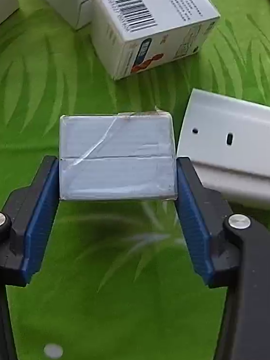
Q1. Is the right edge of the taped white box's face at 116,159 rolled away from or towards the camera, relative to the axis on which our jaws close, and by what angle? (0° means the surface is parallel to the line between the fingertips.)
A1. 5° away.

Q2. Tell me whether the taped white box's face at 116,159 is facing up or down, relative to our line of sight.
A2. Up.

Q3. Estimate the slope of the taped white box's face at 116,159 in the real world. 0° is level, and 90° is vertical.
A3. 3°.

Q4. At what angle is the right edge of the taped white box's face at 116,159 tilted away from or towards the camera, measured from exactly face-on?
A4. 7° away.

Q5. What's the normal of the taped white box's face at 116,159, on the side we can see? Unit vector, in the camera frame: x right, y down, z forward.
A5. (0.17, -0.13, -0.98)

